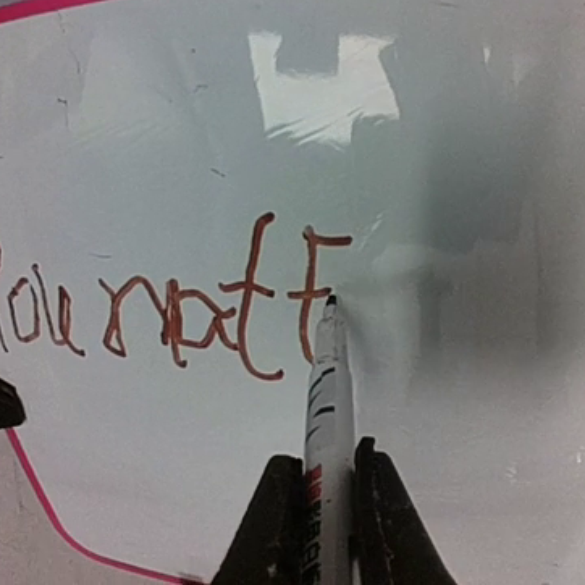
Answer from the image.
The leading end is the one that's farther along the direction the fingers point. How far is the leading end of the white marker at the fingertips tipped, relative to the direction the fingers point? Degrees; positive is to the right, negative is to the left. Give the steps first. Ends: upper (330, 296); lower (328, 584)
Axis, lower to upper (right, down, forward): [0.07, -0.33, 0.94]
Fingers: [0.05, -0.59, 0.81]
Result: 1
